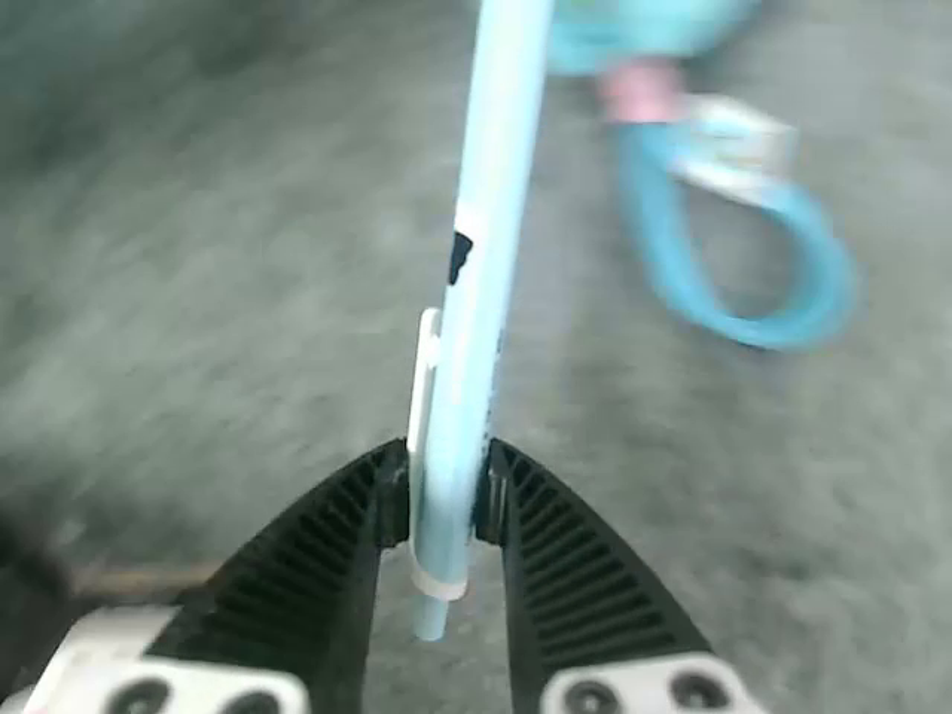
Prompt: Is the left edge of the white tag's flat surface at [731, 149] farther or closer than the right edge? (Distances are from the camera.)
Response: Closer.

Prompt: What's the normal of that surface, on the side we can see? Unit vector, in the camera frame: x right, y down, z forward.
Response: [0.16, 0.12, -0.98]

